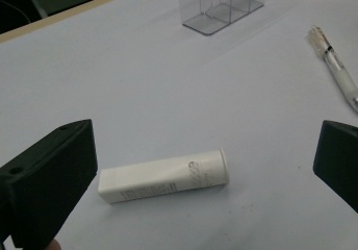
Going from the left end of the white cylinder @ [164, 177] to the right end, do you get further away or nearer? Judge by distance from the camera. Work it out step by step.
Ends: right [226, 166]; left [98, 189]
Axis, left to right (right, down, forward): [0.98, -0.19, -0.10]
Result: nearer
